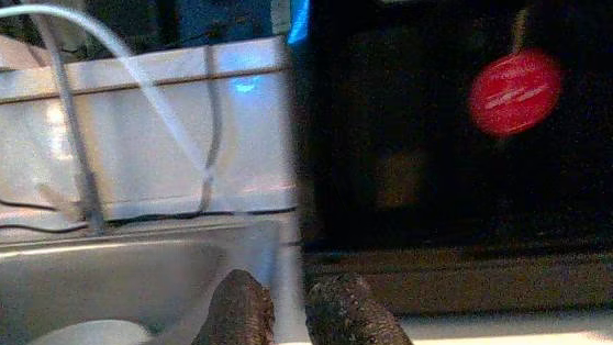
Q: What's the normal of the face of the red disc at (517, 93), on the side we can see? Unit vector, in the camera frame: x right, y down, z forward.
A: (-0.02, 0.23, -0.97)
